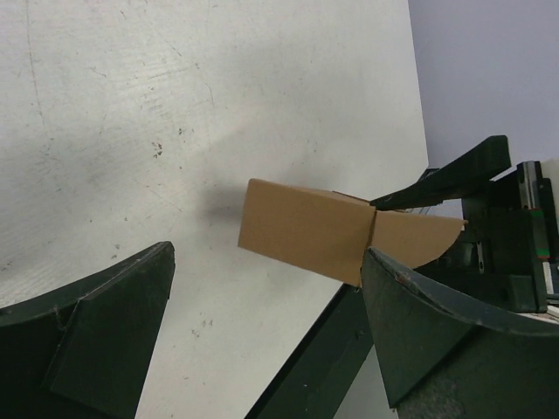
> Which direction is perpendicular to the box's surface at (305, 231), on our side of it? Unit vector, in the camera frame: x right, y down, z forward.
x=-0.33, y=0.13, z=-0.93
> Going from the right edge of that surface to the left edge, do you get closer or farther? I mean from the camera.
farther
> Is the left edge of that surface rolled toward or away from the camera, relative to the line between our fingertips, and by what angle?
19 degrees away
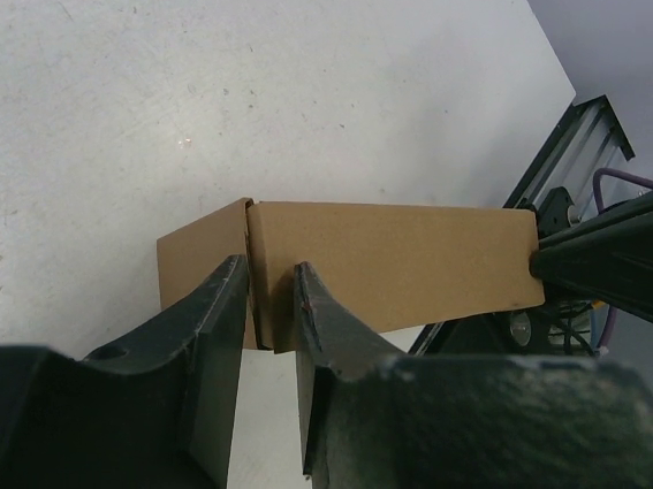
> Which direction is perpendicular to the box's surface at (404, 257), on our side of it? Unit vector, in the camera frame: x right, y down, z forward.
x=0.62, y=-0.16, z=-0.77
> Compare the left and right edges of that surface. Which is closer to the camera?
left
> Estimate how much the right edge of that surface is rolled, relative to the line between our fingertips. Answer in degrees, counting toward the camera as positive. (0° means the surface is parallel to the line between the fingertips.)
-34
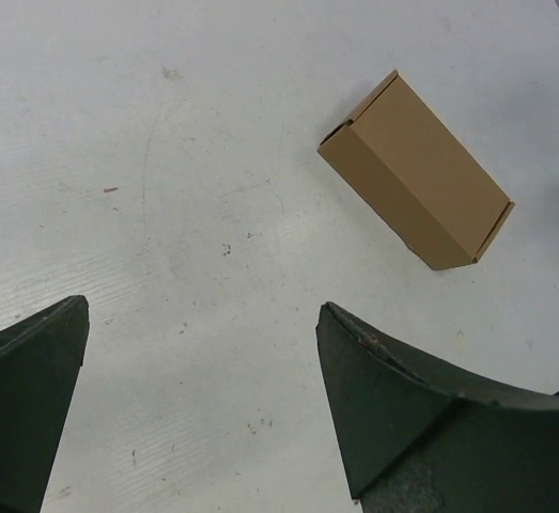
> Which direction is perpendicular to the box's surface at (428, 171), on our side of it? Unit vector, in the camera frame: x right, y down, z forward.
x=0.43, y=-0.19, z=-0.88
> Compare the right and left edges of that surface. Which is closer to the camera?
left
